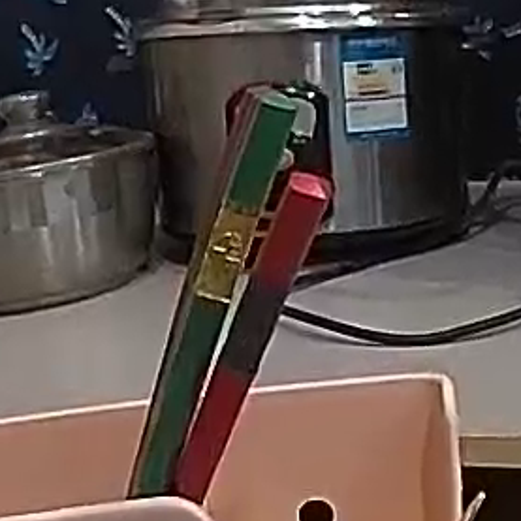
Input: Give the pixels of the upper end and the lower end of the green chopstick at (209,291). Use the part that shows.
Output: (281,86) and (146,500)
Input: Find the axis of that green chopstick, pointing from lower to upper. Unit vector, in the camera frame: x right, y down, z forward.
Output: [0.30, -0.91, -0.29]
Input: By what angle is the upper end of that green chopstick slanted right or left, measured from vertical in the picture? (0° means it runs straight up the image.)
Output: Right by 18 degrees.
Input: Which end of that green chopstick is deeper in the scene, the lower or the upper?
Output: Lower.
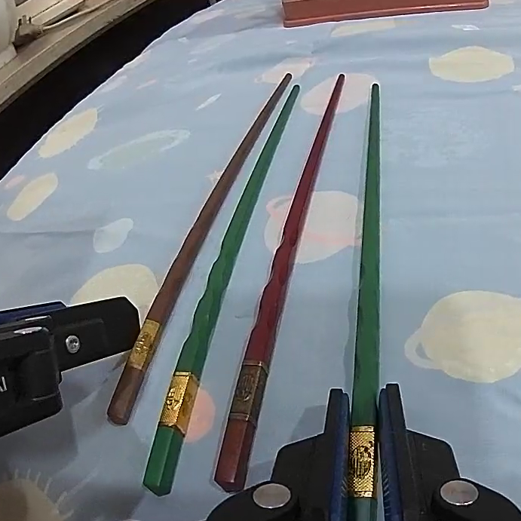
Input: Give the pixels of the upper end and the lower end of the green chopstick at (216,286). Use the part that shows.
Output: (297,85) and (155,494)
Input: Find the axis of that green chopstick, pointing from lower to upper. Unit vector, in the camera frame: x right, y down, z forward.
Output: [0.22, -0.73, 0.65]
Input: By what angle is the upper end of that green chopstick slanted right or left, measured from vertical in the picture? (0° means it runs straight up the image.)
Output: Right by 19 degrees.
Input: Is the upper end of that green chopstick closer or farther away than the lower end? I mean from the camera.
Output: Farther away.
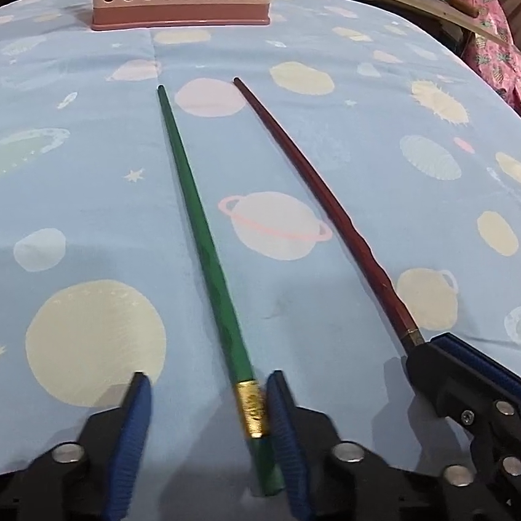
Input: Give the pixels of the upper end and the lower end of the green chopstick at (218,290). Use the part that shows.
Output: (159,85) and (274,494)
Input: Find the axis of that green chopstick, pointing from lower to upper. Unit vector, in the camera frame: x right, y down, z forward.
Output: [-0.30, -0.80, 0.52]
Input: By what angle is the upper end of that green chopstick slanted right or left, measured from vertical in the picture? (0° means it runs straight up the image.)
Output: Left by 16 degrees.
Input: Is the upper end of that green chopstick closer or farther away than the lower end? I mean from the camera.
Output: Farther away.
